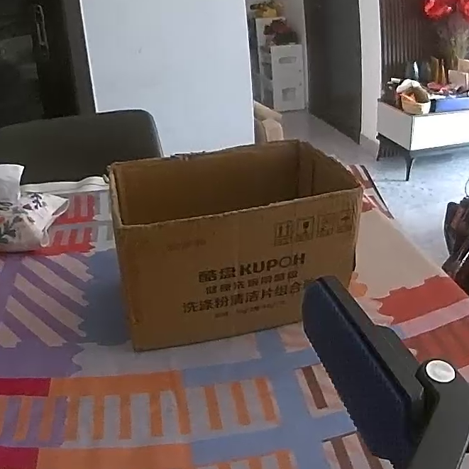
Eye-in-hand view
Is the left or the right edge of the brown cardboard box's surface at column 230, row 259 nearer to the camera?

Left.

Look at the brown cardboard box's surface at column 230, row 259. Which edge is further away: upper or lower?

Lower.

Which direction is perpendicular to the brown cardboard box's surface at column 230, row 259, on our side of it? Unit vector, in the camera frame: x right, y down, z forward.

(0.27, 0.52, -0.81)

